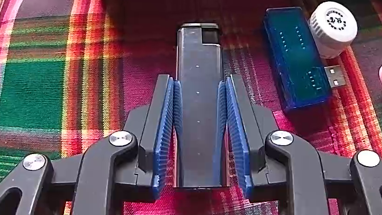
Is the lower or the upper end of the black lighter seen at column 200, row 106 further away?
the upper end
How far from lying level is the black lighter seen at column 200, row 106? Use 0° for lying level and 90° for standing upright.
1°
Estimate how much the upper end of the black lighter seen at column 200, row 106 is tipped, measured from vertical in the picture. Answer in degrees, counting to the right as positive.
-2
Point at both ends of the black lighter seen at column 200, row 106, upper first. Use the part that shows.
column 197, row 22 and column 203, row 189
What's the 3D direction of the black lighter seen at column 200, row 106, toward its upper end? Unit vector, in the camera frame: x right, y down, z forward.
(-0.02, -0.95, 0.32)
